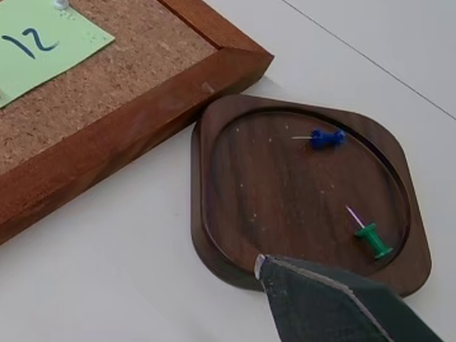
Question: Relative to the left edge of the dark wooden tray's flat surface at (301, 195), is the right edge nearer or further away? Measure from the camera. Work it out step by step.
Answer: Normal (right, down, forward): x=0.36, y=-0.55, z=-0.75
Result: further away

